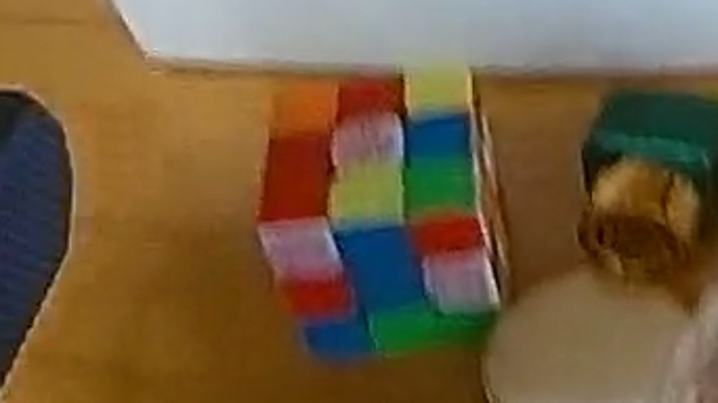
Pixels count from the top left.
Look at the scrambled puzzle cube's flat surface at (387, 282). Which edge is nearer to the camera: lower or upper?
Upper
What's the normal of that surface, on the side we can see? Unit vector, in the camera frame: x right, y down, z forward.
x=-0.05, y=0.71, z=-0.70
